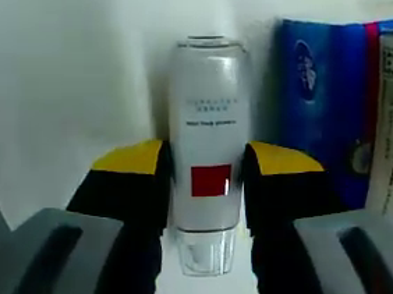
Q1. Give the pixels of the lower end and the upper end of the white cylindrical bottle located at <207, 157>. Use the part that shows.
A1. <202, 275> and <210, 36>

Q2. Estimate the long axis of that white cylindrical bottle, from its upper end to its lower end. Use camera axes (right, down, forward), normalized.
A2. x=-0.02, y=0.91, z=0.41

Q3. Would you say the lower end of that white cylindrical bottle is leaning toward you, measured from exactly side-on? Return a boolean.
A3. False

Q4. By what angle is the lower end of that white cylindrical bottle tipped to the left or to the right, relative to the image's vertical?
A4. Left by 2 degrees.

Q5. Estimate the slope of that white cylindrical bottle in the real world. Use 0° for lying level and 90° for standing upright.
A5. 3 degrees.

